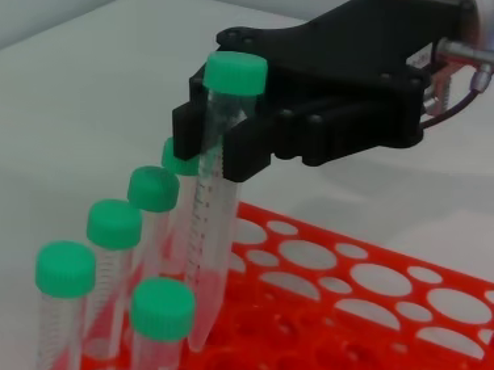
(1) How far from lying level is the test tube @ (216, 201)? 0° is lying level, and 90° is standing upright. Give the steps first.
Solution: Ends: upper (228, 52); lower (204, 352)
Axis, lower to upper (right, down, forward): (0.09, -0.96, -0.28)
Up: (0.19, -0.87, -0.46)
Result: 77 deg
